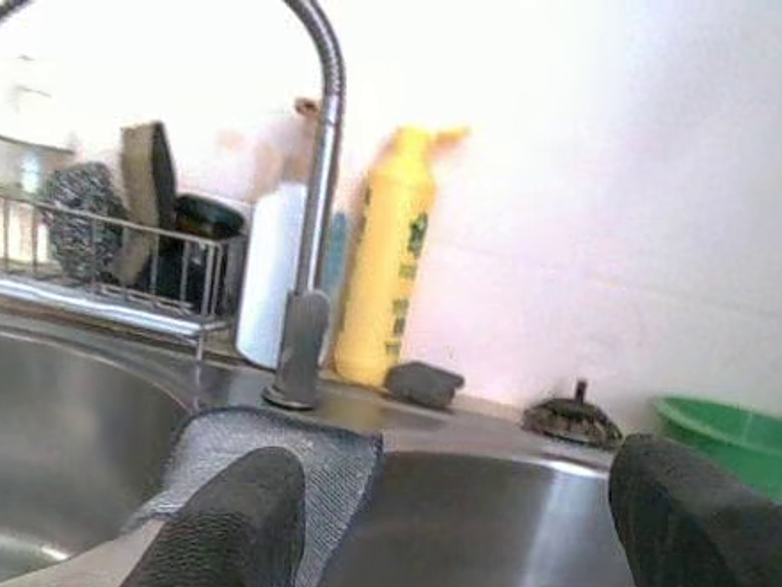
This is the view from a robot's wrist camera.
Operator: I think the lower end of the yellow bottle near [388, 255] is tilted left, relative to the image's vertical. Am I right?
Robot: Yes.
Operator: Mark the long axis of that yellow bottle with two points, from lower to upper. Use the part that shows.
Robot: [359, 382] and [419, 119]
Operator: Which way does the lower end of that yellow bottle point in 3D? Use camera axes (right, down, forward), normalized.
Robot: x=-0.23, y=0.97, z=0.02
